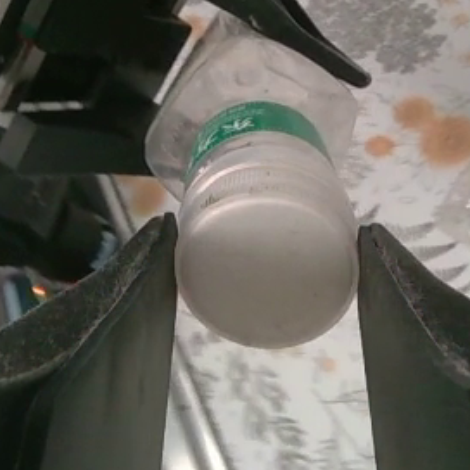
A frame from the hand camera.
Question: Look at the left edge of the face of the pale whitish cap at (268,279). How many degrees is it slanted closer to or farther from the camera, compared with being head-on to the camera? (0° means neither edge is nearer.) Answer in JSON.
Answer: {"direction": "farther", "degrees": 1}

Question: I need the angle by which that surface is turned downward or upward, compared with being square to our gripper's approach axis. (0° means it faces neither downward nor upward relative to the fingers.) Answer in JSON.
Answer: {"direction": "up", "degrees": 24}

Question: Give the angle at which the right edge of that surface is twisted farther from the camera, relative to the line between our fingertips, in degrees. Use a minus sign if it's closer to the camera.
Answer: 0

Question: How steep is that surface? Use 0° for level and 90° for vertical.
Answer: 63 degrees

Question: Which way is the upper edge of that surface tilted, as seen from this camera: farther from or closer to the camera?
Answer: Closer

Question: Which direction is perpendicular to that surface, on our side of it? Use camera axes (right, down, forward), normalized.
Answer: x=-0.06, y=0.55, z=-0.83

